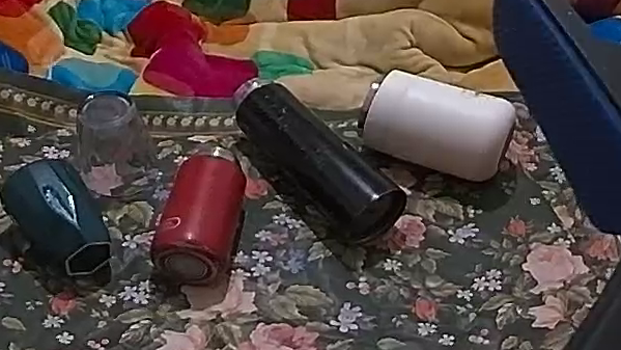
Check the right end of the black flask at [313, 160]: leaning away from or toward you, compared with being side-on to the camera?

Toward me.

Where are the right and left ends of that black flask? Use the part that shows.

[390, 228] and [239, 89]

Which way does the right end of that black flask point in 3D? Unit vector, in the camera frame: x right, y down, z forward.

[0.57, 0.58, -0.57]

